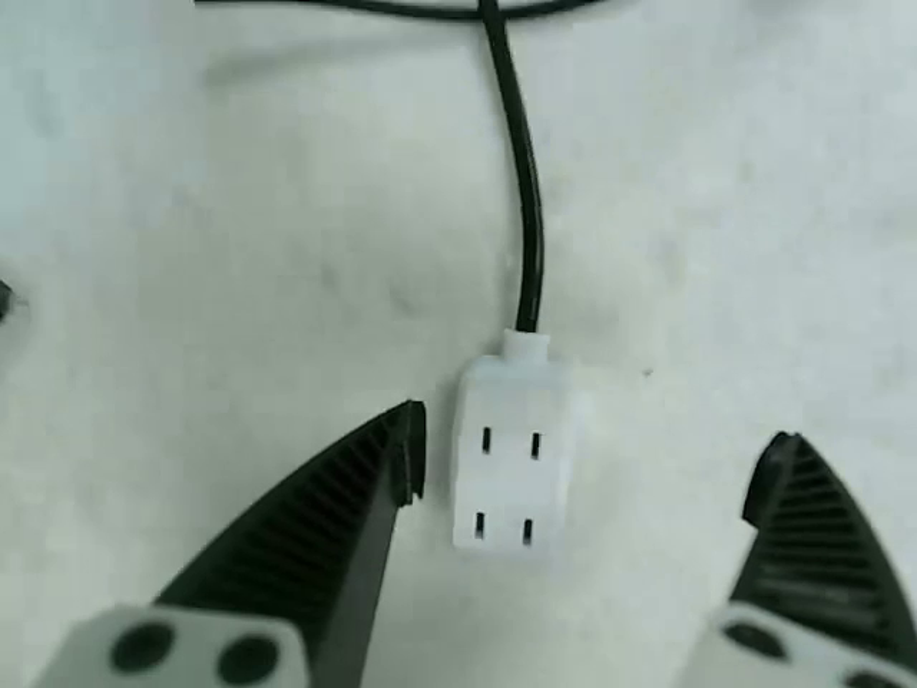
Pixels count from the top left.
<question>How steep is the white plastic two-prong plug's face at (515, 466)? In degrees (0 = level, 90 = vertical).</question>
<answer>2°.</answer>
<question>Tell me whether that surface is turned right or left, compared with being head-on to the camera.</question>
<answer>Left.</answer>
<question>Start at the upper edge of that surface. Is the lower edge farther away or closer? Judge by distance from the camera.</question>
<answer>Farther away.</answer>
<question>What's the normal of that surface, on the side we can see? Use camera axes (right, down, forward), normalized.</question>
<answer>[-0.24, 0.13, -0.96]</answer>
